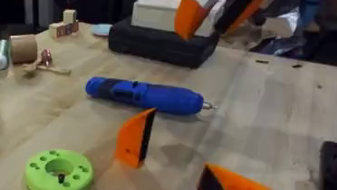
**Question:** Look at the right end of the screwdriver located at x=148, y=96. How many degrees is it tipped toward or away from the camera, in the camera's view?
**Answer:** 11° toward

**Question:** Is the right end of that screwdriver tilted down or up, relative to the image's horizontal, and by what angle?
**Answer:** 10° down

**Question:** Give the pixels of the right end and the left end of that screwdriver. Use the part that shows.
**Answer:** x=216, y=107 and x=86, y=85

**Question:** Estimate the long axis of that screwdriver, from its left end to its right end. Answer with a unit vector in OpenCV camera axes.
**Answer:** x=0.97, y=0.19, z=-0.13

